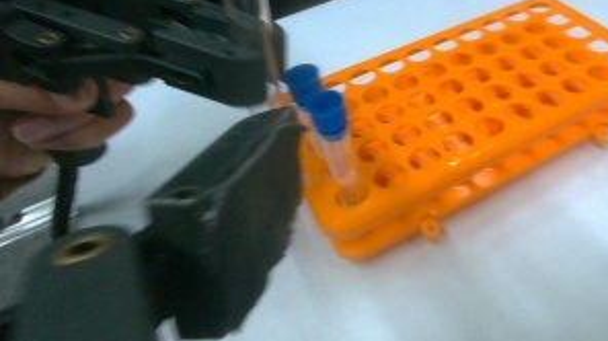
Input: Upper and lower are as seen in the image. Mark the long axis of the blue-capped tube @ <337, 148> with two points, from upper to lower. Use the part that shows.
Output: <321, 91> and <354, 205>
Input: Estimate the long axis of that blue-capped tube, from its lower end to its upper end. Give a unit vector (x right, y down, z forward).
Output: x=-0.23, y=-0.58, z=-0.78
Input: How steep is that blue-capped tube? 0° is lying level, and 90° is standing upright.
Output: 85°
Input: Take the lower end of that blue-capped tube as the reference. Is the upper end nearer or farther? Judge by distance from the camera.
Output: nearer
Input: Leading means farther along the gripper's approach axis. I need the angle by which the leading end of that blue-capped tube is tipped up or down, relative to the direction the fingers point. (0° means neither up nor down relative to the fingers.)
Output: down by 61°
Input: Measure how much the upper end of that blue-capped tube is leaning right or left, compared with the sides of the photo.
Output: left by 16°
